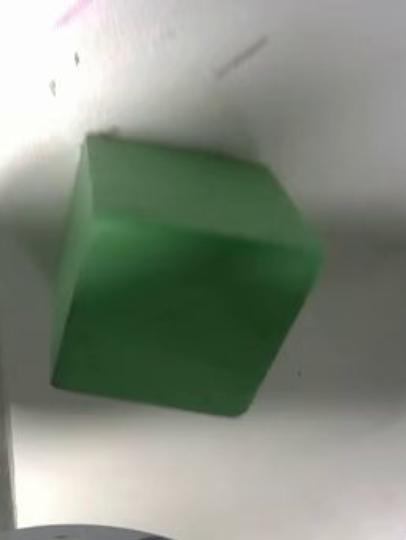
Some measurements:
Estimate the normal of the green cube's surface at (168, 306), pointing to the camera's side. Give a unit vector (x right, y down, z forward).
x=0.15, y=0.37, z=-0.92
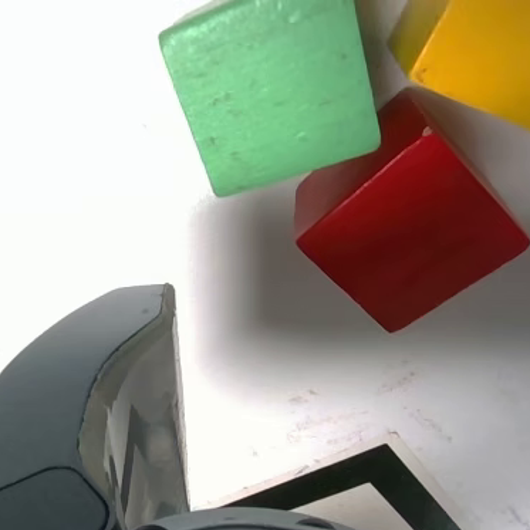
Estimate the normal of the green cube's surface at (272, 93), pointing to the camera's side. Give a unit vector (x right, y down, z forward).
x=-0.03, y=0.51, z=-0.86
